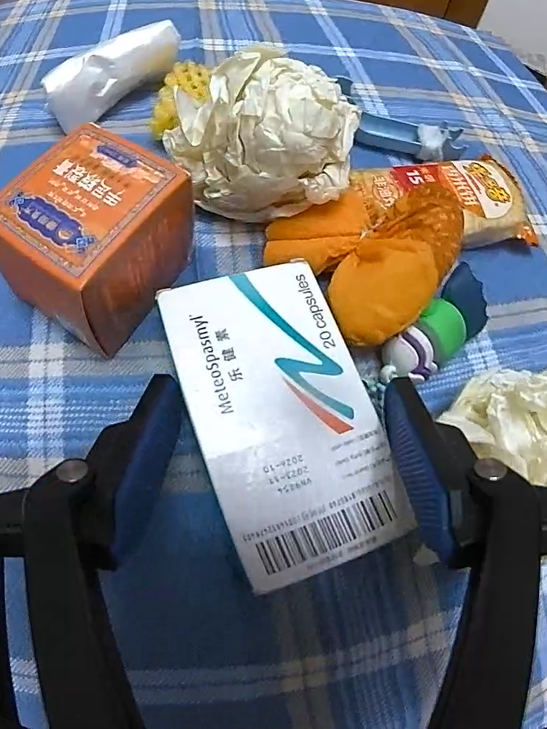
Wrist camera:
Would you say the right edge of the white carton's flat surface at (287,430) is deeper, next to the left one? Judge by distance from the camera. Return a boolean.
True
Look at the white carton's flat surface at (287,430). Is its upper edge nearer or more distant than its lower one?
More distant.
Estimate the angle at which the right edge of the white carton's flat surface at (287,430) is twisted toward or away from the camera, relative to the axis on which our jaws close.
9° away.
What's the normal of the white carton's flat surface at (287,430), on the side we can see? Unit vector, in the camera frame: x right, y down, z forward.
[0.14, -0.35, -0.93]
